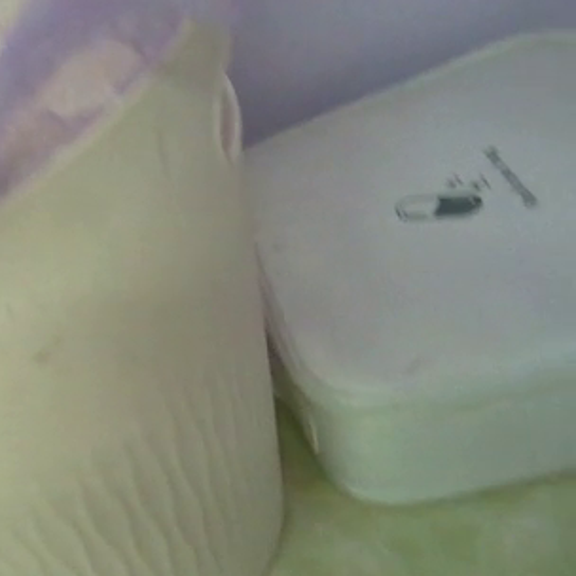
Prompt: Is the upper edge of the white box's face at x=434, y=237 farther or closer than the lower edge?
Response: Farther

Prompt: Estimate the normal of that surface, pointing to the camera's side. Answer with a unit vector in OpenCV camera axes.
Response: (-0.13, -0.73, -0.67)

